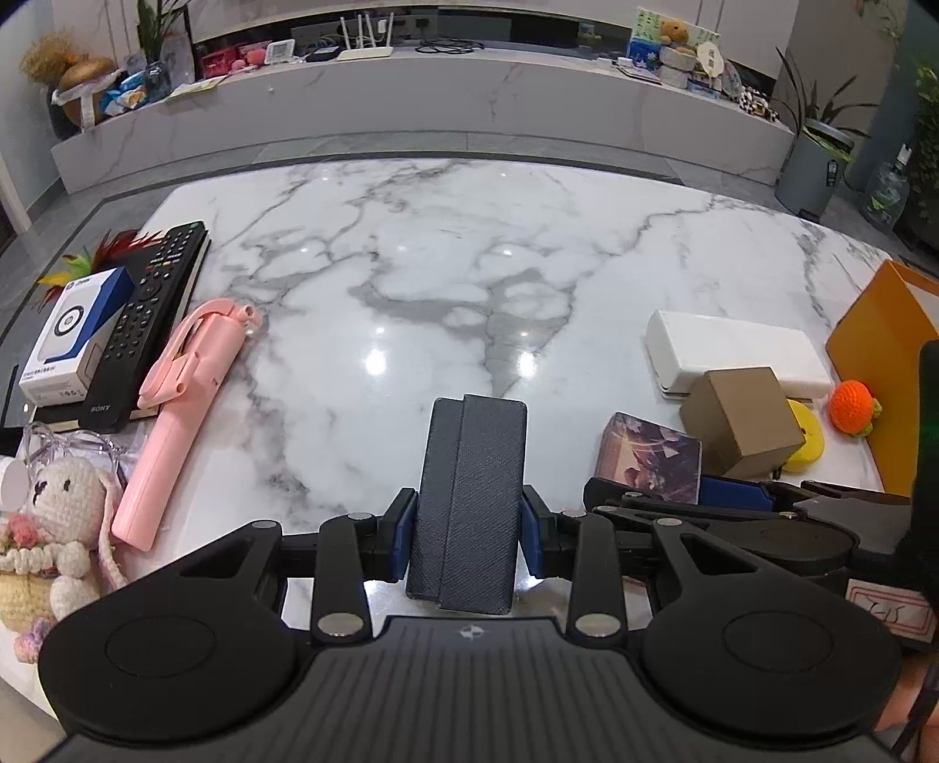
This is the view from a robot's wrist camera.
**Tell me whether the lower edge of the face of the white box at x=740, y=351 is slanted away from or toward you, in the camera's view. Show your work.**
Normal (right, down, forward): [0.05, -0.60, -0.80]
Result: Toward

